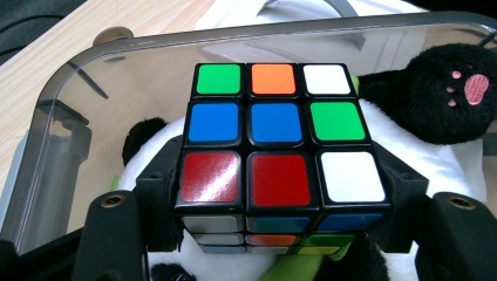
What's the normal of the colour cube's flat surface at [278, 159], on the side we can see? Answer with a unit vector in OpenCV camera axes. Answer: [0.03, -0.53, -0.85]
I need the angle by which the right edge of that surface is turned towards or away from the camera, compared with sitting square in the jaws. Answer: 1° away
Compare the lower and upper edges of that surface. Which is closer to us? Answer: Lower
